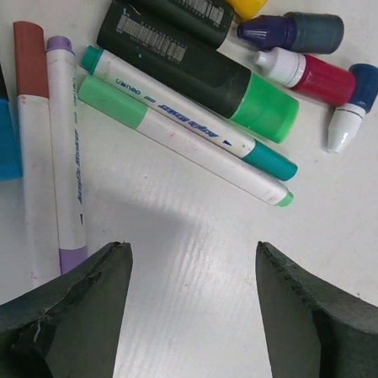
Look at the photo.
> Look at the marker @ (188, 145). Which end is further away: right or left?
right
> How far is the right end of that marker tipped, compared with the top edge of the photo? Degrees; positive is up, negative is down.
-30
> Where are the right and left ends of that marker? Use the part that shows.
(290, 203) and (81, 84)
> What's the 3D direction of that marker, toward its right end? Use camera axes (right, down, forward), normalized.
(0.84, 0.44, 0.32)
